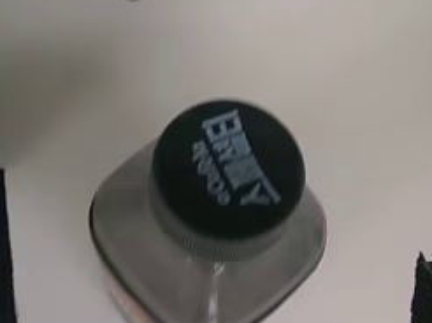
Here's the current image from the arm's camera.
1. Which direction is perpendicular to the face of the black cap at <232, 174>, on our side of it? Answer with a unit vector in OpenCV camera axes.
[0.09, -0.44, -0.89]
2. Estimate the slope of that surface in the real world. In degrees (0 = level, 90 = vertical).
4°
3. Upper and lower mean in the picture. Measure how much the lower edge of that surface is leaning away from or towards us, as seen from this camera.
25° towards us
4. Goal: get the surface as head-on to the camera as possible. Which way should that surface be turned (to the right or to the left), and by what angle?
Turn it 7° to the left
